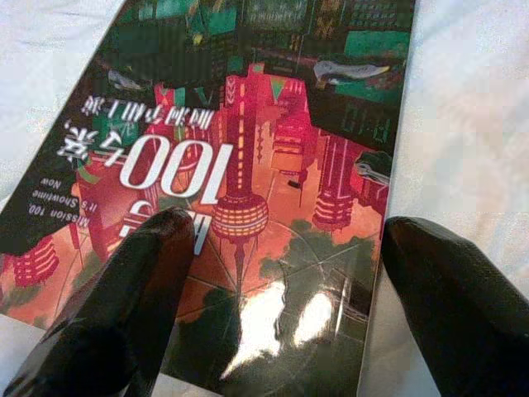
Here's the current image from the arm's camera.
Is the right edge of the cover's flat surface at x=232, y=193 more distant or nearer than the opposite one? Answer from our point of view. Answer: nearer
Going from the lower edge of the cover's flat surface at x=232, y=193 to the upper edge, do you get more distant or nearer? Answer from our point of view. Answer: more distant
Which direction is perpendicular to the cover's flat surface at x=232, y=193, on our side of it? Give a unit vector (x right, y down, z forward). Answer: (-0.16, -0.38, -0.91)
